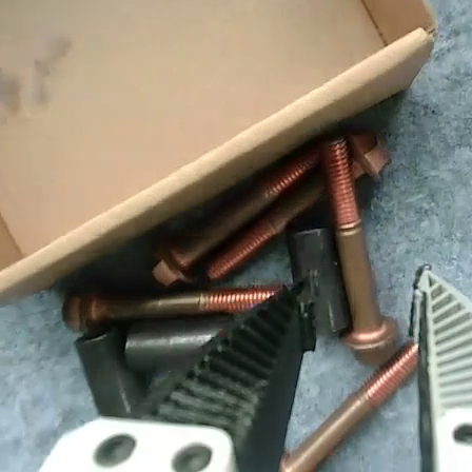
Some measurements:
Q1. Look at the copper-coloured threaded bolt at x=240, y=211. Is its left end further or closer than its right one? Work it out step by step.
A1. Ends: left x=155, y=278; right x=320, y=149
Axis, right to left (right, down, forward): (-0.76, 0.61, 0.22)
Result: further

